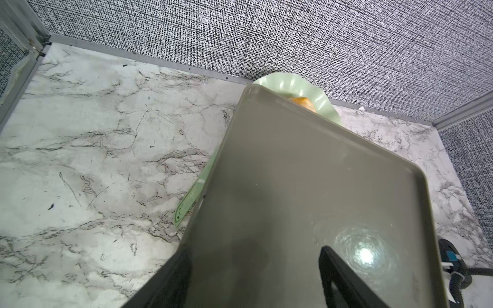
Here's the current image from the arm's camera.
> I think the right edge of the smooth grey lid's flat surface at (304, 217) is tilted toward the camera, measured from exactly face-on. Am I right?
no
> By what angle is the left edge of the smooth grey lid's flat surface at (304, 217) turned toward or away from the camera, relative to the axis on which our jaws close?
16 deg toward
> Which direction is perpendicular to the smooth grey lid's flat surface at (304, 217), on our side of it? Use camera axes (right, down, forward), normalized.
x=0.25, y=-0.37, z=-0.90
